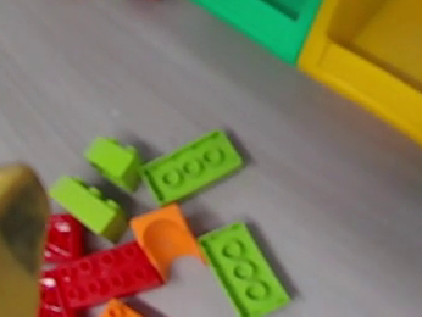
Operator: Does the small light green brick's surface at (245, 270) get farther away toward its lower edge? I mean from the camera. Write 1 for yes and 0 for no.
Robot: 0
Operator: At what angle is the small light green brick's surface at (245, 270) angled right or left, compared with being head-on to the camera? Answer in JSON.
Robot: {"direction": "left", "degrees": 8}
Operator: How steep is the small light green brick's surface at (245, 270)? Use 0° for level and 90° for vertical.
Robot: 3°
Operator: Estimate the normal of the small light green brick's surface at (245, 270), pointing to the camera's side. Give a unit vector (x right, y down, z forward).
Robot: [-0.19, -0.37, -0.91]
